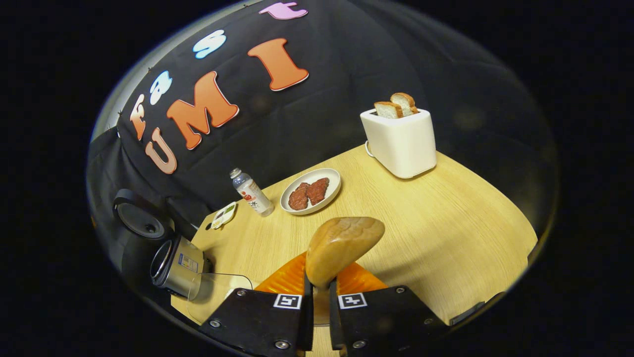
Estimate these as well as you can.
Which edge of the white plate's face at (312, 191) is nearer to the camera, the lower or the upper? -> lower
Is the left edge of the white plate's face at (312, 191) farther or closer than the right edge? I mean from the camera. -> farther
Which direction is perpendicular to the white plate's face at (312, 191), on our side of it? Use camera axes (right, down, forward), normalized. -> (-0.44, -0.74, -0.51)
